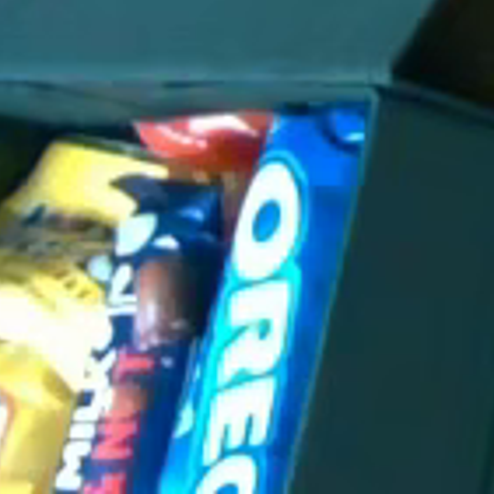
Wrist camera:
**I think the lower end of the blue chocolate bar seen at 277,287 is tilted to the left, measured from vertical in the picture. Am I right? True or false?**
true

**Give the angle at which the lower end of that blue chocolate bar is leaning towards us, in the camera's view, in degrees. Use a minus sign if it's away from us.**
5

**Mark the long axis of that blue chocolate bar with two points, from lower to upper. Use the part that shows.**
221,492 and 326,105

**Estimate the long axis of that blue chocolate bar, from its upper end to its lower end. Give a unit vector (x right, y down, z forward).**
[-0.18, 0.98, -0.11]

